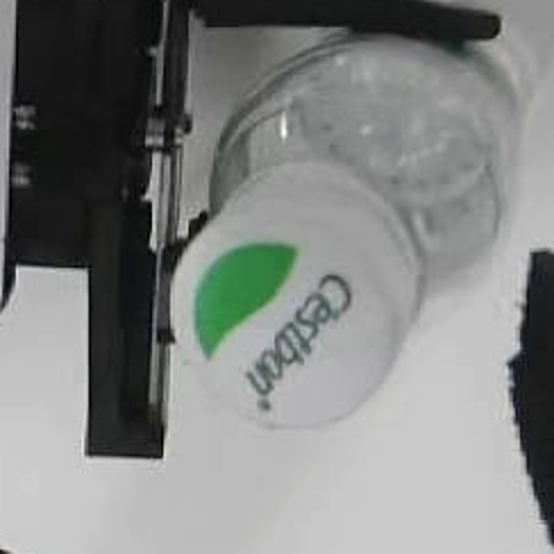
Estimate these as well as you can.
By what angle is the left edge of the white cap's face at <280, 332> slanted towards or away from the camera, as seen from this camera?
13° away
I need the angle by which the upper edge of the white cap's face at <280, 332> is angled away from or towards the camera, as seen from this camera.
21° towards
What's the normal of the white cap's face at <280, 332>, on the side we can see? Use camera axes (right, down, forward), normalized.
x=-0.21, y=0.30, z=-0.93
